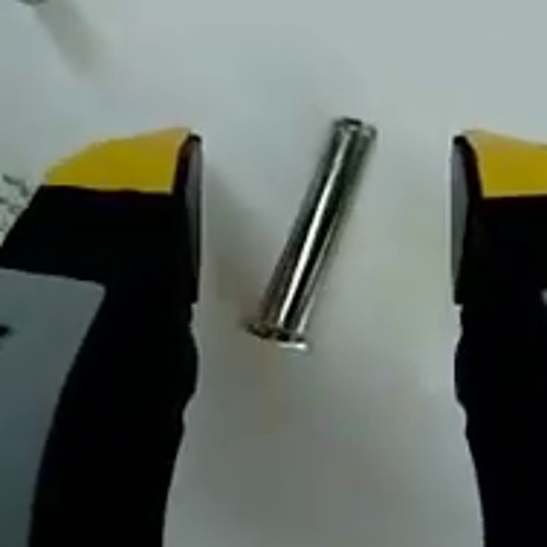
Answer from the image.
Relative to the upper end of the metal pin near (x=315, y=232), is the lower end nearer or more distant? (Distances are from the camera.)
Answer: Nearer
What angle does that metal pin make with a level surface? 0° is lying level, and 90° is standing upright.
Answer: 4 degrees
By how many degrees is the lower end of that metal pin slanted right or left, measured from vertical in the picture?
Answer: Left by 21 degrees
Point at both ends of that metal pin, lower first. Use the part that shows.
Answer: (x=271, y=342) and (x=356, y=120)
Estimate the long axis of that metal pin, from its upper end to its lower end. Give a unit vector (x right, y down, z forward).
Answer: [-0.36, 0.93, -0.11]
